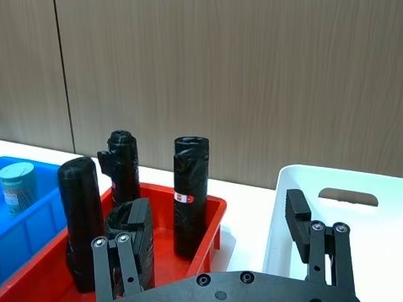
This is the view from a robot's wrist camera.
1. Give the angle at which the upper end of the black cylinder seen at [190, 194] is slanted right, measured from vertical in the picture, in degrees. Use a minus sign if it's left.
2
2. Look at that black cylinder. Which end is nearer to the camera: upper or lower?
upper
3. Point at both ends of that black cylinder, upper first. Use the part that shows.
[192, 137] and [187, 257]
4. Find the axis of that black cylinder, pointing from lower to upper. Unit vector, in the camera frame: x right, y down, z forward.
(0.04, -0.95, -0.32)
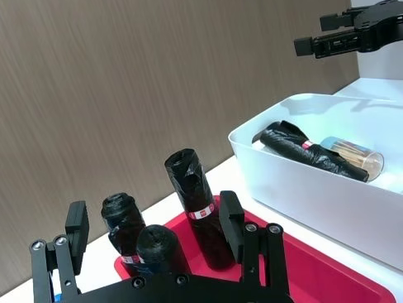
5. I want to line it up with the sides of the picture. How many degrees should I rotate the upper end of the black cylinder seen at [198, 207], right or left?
turn it right by 21 degrees
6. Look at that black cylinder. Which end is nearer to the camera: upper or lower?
upper
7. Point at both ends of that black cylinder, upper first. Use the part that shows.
[177, 151] and [221, 269]
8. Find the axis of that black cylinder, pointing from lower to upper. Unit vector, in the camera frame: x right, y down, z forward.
(-0.31, -0.88, -0.36)
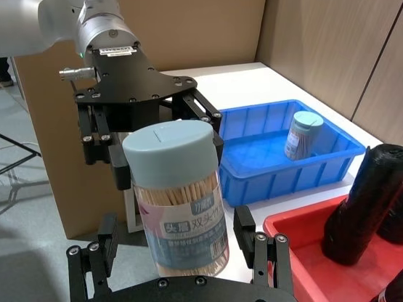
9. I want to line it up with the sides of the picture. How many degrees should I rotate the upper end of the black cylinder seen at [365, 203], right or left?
turn it left by 27 degrees
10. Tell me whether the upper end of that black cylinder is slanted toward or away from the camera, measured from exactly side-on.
toward
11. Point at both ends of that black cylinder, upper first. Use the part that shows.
[395, 144] and [335, 261]
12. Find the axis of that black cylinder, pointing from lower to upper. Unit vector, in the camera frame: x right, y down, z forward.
(0.08, -0.82, -0.57)
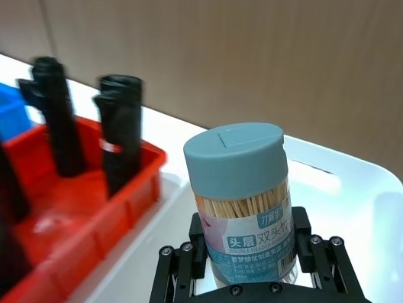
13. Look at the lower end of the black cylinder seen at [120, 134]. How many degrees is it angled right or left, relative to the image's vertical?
right by 2 degrees
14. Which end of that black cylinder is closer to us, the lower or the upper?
upper
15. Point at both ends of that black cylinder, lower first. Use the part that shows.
[122, 194] and [118, 75]
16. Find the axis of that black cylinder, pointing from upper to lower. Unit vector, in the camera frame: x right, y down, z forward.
(-0.08, 0.84, 0.54)
